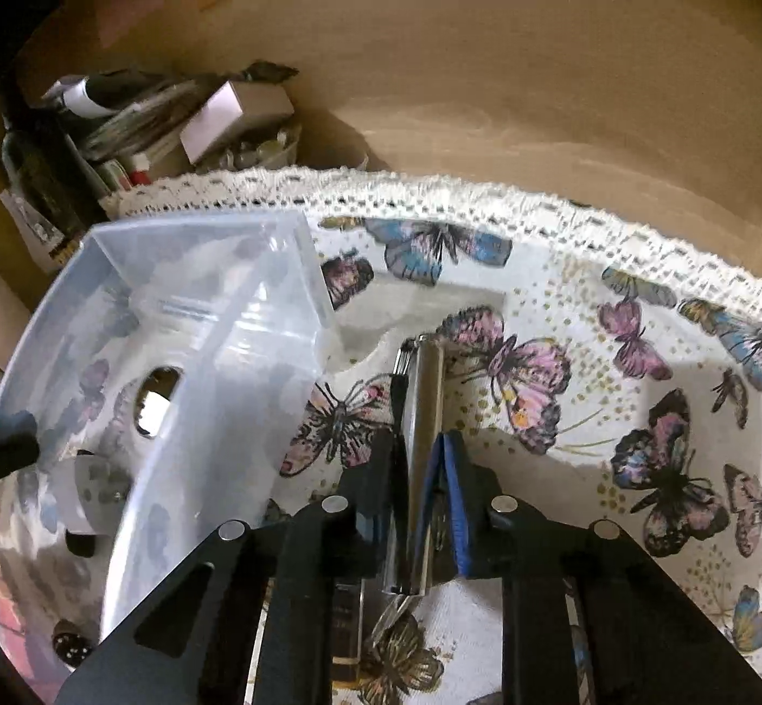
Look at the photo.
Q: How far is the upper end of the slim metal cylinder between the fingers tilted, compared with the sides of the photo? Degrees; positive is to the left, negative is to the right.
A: -6
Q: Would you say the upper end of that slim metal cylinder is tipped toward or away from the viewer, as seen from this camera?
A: away from the viewer
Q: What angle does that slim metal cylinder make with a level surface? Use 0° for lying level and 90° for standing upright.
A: 6 deg
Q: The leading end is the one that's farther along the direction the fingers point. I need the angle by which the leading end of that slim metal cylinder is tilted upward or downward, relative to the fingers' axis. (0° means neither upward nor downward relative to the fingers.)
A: upward by 39 deg
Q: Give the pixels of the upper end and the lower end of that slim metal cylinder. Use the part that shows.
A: (429, 334) and (403, 594)
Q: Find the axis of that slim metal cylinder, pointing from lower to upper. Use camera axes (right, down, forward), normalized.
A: [0.15, -0.79, 0.59]
